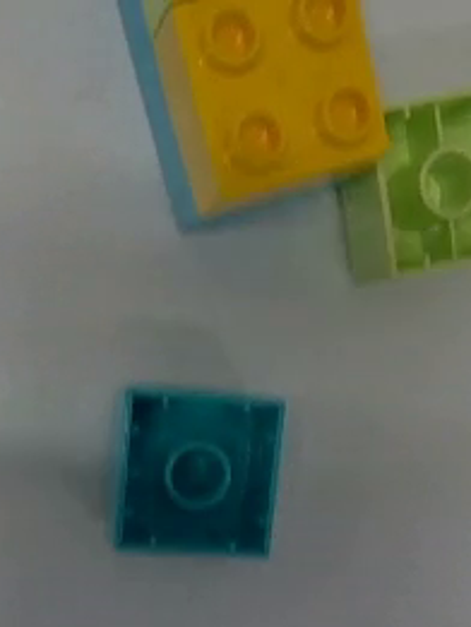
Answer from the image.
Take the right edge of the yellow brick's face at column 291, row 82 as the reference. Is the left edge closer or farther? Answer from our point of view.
closer
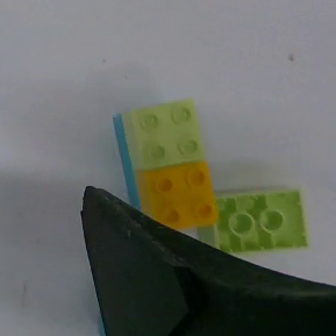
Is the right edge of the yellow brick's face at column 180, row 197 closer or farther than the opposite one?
farther
